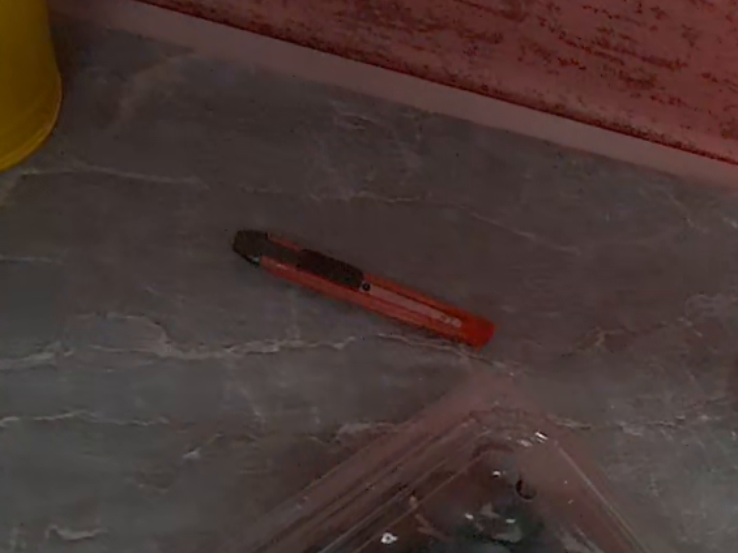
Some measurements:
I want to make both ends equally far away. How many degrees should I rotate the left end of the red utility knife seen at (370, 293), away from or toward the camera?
Turn it away from the camera by 3 degrees.
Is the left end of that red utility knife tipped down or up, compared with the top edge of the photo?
Up.
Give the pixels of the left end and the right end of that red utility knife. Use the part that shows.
(232, 238) and (491, 340)
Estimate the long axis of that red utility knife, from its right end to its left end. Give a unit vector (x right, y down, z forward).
x=-0.94, y=-0.35, z=-0.05
